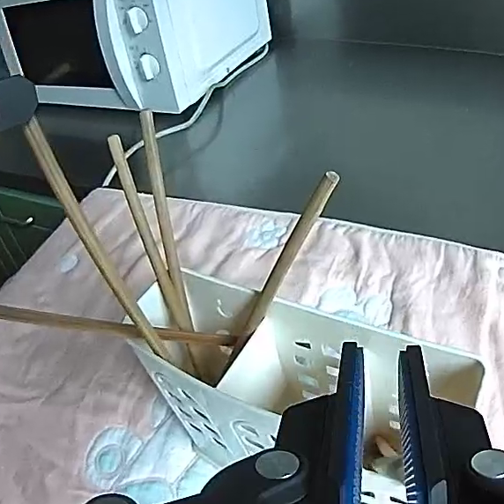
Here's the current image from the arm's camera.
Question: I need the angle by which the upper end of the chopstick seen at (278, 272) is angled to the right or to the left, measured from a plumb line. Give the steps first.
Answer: Ends: upper (334, 172); lower (224, 372)
Axis, lower to upper (right, down, forward): (0.36, -0.72, -0.60)
Up: (-0.19, -0.74, -0.64)
Result: To the right by 32 degrees.

